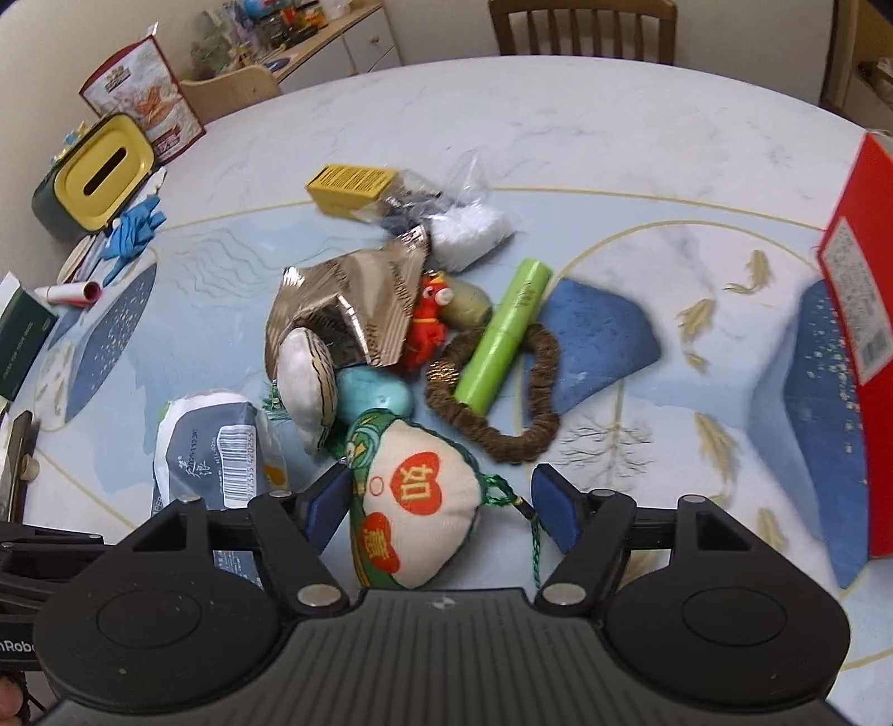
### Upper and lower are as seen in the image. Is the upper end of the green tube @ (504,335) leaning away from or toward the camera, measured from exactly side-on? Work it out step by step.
Ends: upper (540,262); lower (466,408)
Axis, lower to upper (right, down, forward): (0.47, -0.88, 0.13)
Result: Away from the camera.

